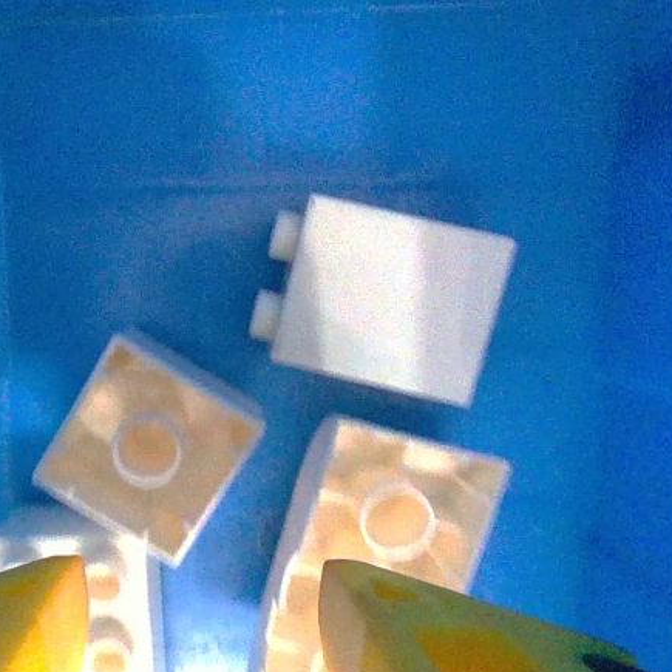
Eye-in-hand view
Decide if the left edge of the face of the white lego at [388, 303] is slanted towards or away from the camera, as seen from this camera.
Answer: towards the camera
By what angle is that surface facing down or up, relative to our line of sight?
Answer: 1° down
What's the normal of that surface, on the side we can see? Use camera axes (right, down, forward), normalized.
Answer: [0.18, 0.07, -0.98]
